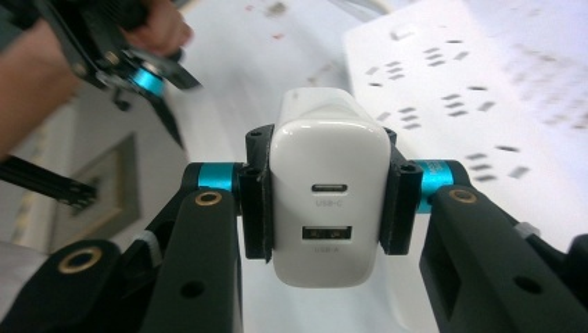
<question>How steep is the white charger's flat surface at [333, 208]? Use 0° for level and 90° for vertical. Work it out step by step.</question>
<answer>Normal (right, down, forward): (0.02, 0.39, -0.92)
Up: (-0.42, -0.47, -0.78)
Result: 58 degrees</answer>
